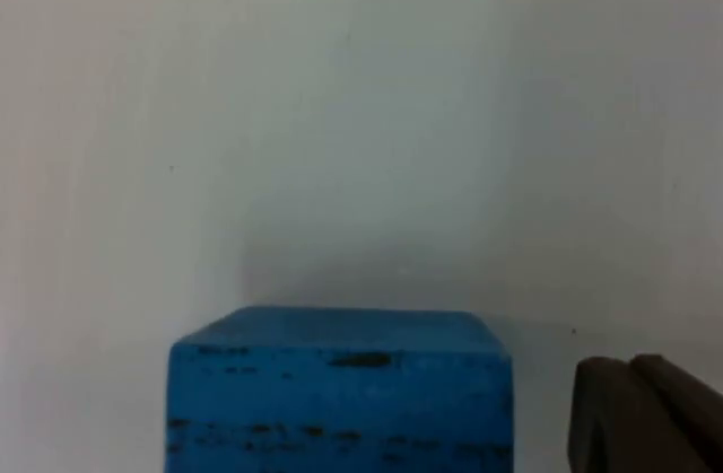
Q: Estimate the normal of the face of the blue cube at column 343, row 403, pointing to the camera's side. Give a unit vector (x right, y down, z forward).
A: (-0.08, -0.05, -1.00)
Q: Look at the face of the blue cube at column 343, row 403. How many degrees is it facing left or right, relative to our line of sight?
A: 6° left
